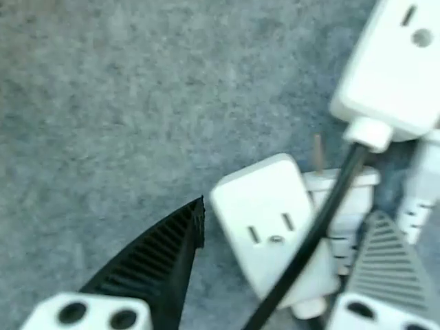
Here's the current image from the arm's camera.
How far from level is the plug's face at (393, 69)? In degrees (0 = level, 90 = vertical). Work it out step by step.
Normal (right, down, forward): x=-0.24, y=0.10, z=-0.97
Up: x=-0.21, y=0.11, z=-0.97
Result: 2 degrees
